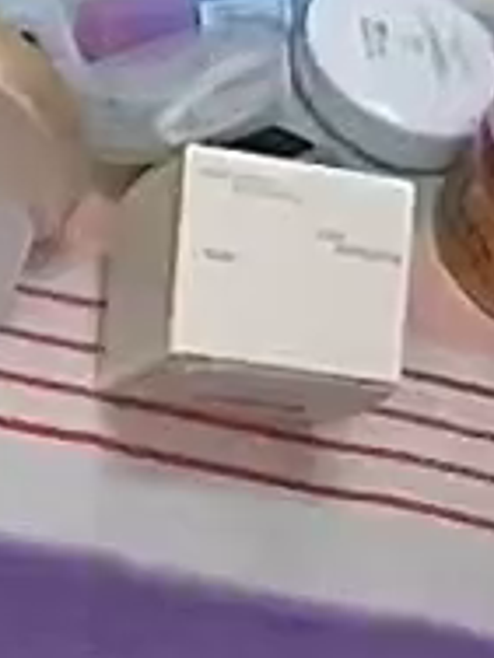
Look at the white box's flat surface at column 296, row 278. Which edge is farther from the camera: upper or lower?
Upper
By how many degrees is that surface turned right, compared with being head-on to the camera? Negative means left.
20
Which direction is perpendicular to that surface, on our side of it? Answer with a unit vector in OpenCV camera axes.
[0.32, -0.19, -0.93]
